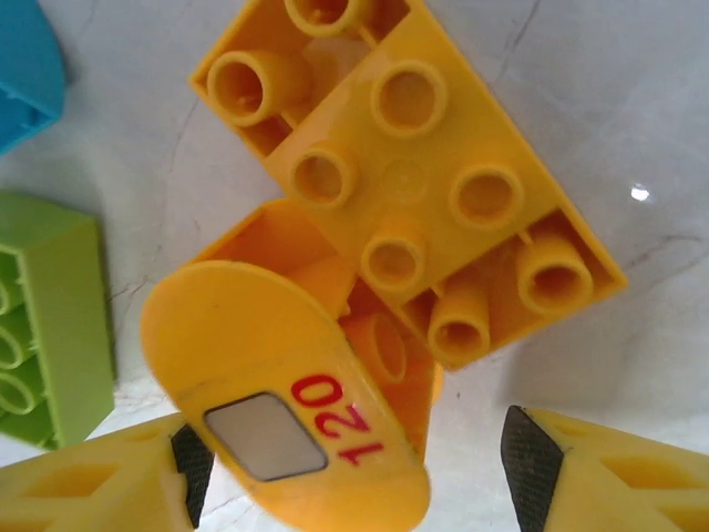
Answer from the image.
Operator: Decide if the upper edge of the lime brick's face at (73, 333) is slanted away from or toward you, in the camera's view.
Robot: toward
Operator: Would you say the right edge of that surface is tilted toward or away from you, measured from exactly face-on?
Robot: away
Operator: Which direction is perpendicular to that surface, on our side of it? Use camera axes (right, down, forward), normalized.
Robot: [0.96, 0.26, -0.07]
